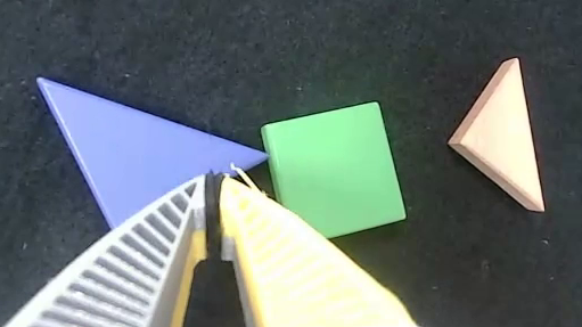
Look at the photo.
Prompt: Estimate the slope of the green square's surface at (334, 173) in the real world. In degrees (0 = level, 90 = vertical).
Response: 2°

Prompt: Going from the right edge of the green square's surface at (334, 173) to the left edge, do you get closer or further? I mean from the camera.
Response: closer

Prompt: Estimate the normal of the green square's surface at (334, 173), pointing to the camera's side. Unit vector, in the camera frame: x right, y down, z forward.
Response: x=0.23, y=-0.02, z=-0.97

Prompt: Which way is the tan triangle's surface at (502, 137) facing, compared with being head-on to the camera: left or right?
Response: right

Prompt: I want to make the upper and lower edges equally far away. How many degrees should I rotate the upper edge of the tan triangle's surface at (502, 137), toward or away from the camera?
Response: turn it toward the camera by 4°

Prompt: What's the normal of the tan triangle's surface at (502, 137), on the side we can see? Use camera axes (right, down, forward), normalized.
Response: x=0.27, y=0.00, z=-0.96

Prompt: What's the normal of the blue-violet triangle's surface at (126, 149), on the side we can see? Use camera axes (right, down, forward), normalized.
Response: x=0.24, y=-0.04, z=-0.97

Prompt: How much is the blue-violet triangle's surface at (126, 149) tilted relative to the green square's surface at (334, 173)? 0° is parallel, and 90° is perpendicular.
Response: 1°

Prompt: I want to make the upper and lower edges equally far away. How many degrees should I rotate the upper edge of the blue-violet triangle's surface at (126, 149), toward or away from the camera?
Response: turn it toward the camera by 4°

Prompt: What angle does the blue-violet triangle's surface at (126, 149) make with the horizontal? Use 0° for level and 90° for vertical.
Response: 2°

